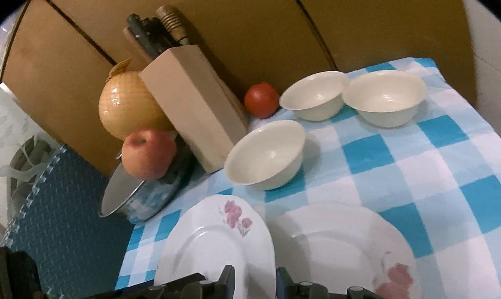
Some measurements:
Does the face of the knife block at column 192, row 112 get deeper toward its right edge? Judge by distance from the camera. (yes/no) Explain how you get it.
Normal (right, down, forward): x=-0.15, y=0.43, z=-0.89
Result: No
